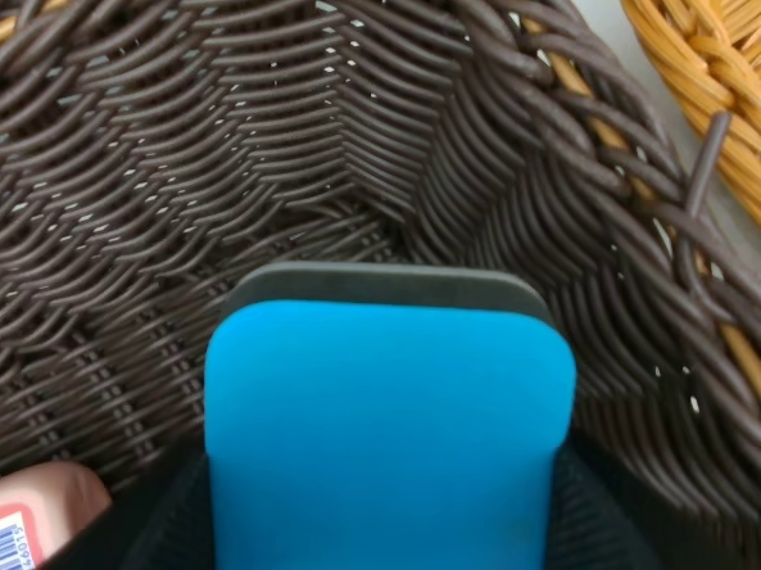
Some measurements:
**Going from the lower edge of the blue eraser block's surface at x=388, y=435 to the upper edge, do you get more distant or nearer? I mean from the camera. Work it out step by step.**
Normal (right, down, forward): x=0.02, y=0.34, z=-0.94
Result: Nearer.

